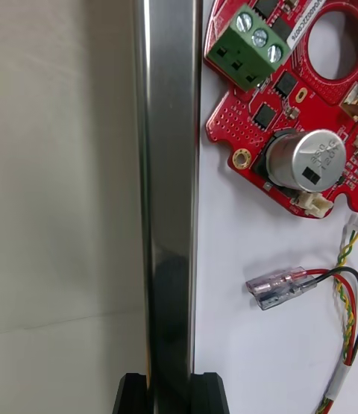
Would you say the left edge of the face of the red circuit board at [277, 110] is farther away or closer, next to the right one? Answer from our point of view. Closer
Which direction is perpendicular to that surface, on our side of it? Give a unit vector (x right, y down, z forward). [0.26, 0.23, -0.94]
